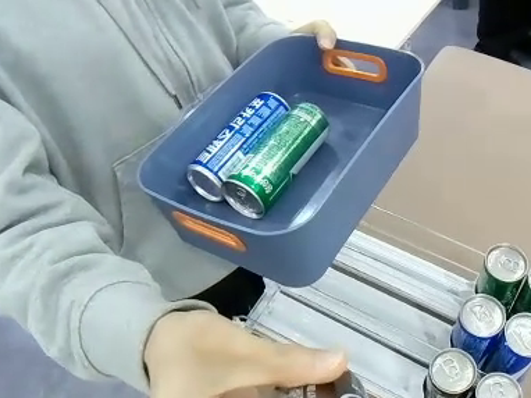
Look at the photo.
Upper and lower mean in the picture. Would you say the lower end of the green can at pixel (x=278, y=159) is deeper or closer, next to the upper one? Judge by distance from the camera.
closer
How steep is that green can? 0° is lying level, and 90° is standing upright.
2°
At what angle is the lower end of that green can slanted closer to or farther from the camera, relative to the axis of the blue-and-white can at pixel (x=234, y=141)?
3° farther from the camera
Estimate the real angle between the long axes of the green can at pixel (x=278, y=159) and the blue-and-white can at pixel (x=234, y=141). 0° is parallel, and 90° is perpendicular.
4°
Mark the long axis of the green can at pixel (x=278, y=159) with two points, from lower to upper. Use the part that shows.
(x=235, y=209) and (x=322, y=110)
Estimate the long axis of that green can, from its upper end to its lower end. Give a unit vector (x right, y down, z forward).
[-0.57, 0.69, -0.44]
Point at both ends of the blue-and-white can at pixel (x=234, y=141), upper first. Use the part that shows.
(x=277, y=94) and (x=193, y=189)
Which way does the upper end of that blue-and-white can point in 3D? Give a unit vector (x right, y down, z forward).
[0.52, -0.70, 0.49]
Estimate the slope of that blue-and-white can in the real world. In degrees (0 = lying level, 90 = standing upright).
3°
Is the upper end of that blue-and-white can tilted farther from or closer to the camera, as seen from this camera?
farther from the camera
